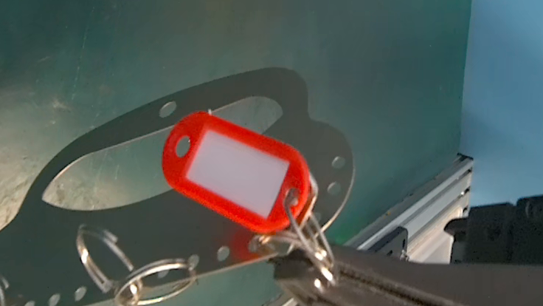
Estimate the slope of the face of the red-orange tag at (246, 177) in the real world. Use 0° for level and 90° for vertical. 67°.
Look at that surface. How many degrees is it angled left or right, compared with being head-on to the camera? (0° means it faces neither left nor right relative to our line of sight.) 18° left.
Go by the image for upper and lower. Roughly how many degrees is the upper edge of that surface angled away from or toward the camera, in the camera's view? 3° away from the camera.
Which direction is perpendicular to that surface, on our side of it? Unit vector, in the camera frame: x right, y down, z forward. x=-0.26, y=-0.10, z=-0.96
